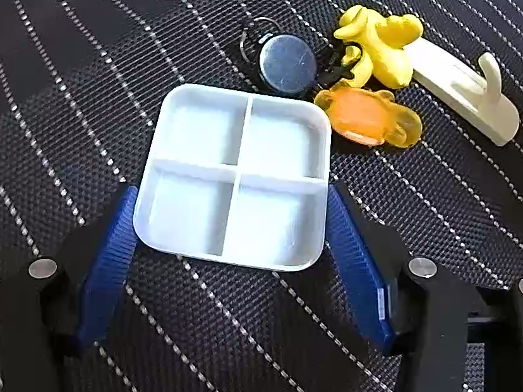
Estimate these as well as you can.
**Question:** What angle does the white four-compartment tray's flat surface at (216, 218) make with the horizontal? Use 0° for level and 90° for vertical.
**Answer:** 8 degrees

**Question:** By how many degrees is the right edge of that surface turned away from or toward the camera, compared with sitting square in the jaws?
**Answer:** 8 degrees away from the camera

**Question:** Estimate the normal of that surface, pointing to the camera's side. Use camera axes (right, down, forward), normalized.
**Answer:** (0.22, -0.16, -0.96)

